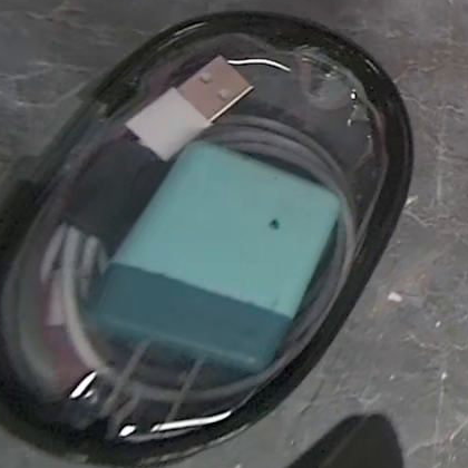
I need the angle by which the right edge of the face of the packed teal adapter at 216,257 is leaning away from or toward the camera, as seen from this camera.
0°
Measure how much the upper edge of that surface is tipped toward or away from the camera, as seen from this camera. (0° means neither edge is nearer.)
Away from the camera by 3°
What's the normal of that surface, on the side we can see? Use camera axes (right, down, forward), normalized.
(0.02, -0.08, -1.00)
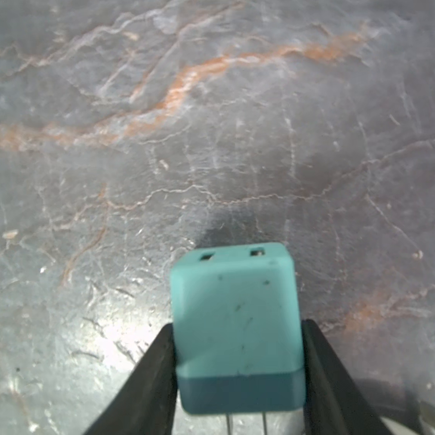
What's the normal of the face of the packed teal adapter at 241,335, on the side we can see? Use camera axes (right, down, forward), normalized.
(-0.11, 0.03, -0.99)
